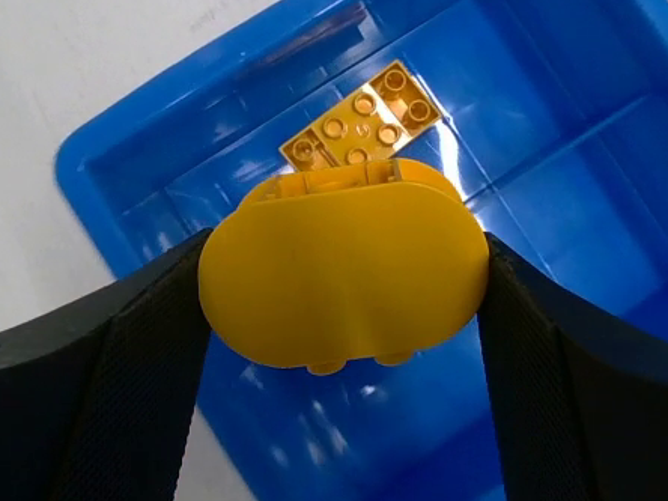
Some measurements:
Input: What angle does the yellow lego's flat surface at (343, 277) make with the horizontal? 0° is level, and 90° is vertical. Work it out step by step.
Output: Normal (right, down, forward): x=-0.05, y=0.28, z=-0.96
Up: x=-0.02, y=0.01, z=-1.00
Result: 16°
